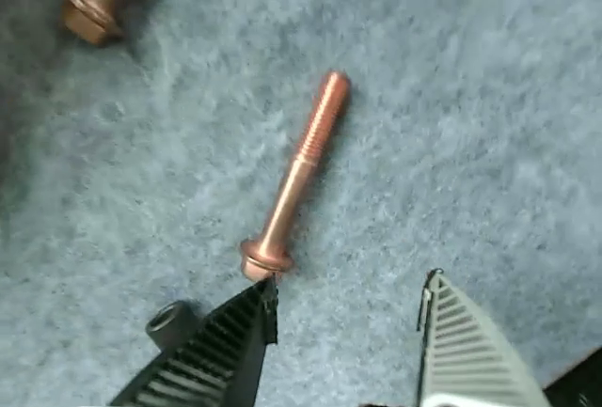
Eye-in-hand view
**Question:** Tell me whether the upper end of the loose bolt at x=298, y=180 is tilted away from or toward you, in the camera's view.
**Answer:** Toward.

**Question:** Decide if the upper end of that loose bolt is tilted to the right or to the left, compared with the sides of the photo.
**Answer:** Right.

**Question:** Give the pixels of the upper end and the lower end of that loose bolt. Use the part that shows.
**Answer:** x=342, y=73 and x=256, y=281

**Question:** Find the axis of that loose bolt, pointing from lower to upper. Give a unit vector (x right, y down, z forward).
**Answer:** [0.38, -0.89, -0.24]

